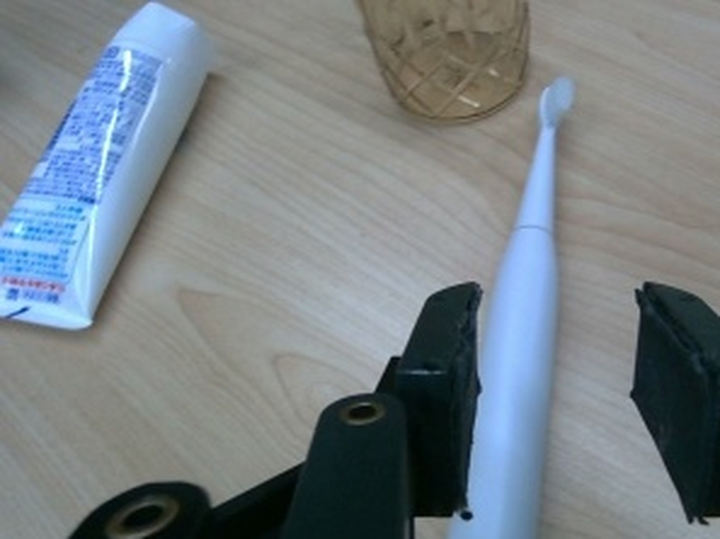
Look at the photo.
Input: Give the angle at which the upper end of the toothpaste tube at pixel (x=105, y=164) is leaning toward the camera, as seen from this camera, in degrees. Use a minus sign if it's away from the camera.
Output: -19
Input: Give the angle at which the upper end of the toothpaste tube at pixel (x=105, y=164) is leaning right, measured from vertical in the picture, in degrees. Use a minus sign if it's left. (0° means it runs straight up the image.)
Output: 26
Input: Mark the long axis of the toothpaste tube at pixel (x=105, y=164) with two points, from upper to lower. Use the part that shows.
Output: (x=179, y=13) and (x=27, y=322)
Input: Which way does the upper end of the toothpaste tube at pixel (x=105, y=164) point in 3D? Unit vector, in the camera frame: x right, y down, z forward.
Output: (0.27, -0.92, 0.27)
